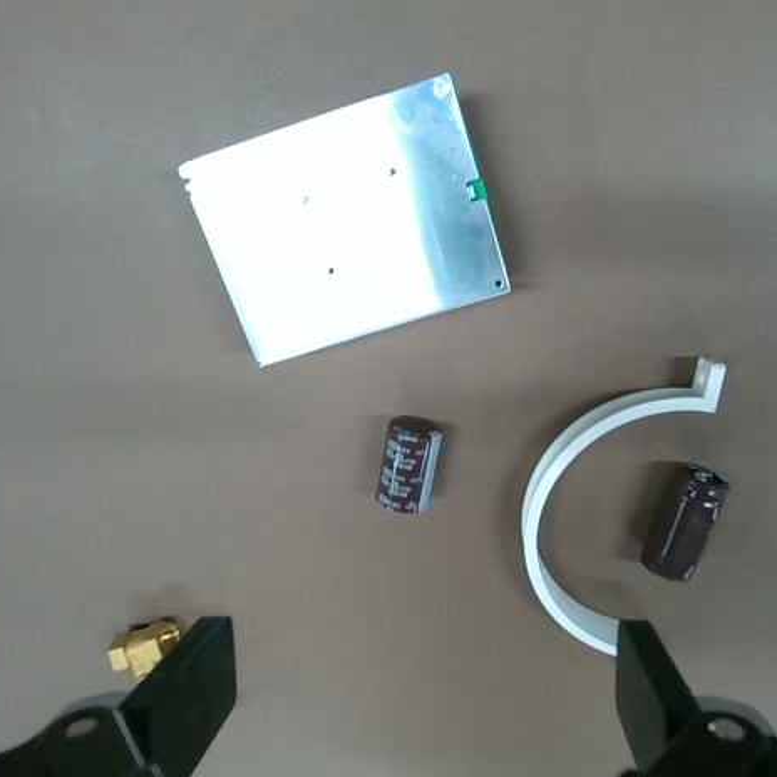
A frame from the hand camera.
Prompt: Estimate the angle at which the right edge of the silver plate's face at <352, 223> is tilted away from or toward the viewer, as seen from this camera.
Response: 11° toward the viewer

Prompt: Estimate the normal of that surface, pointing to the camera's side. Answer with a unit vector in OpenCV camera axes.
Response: (-0.14, 0.29, -0.95)

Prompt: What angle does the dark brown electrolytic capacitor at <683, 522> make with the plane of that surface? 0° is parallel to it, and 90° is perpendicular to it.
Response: 2°

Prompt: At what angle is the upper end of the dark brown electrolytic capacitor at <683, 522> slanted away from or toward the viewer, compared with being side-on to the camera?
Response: 19° toward the viewer

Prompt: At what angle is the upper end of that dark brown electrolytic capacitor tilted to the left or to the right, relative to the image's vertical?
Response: 23° to the right

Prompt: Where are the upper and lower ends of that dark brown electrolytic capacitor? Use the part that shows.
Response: <706, 469> and <660, 576>

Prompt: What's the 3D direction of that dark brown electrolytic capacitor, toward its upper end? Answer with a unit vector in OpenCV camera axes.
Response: (0.24, -0.93, -0.28)

